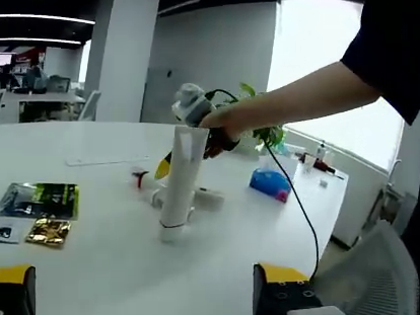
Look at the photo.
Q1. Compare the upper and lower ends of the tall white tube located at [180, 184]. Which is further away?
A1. The lower end.

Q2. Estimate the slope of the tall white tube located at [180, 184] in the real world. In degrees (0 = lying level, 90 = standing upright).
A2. 87 degrees.

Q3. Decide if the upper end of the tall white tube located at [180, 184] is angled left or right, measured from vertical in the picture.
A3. Right.

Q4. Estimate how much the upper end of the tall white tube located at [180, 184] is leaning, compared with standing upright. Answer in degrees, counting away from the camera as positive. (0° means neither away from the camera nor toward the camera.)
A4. -1

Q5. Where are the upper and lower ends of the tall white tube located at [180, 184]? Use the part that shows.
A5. [191, 126] and [168, 241]

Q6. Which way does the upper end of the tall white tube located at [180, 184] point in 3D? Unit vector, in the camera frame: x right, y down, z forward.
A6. (0.20, -0.94, -0.27)

